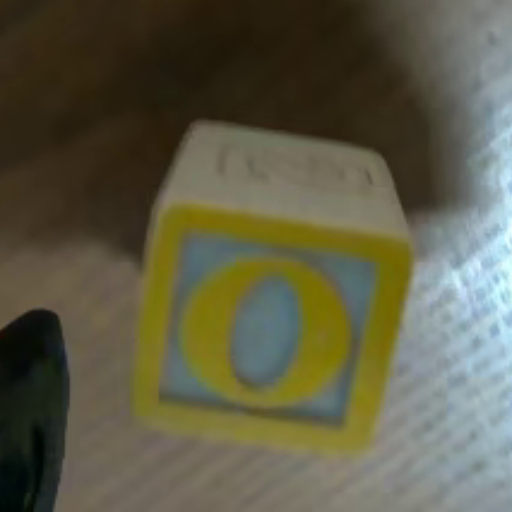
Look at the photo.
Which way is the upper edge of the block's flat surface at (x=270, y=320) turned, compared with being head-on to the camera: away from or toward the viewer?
toward
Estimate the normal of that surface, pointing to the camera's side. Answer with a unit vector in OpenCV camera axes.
x=-0.05, y=0.43, z=-0.90
